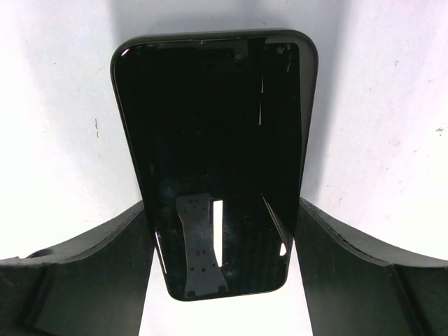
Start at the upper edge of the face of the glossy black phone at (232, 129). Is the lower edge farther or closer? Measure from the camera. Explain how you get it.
Normal (right, down, forward): (0.09, 0.48, -0.87)
Result: farther
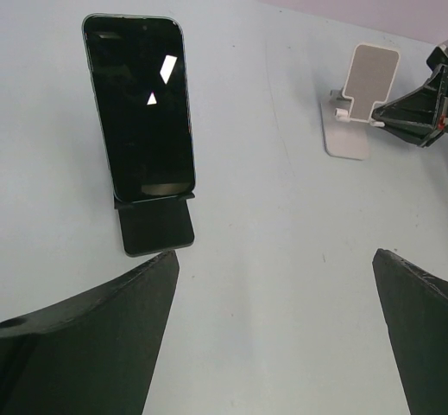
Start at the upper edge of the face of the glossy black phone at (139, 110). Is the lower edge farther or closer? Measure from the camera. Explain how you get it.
Normal (right, down, forward): (0.26, 0.39, -0.88)
Result: farther
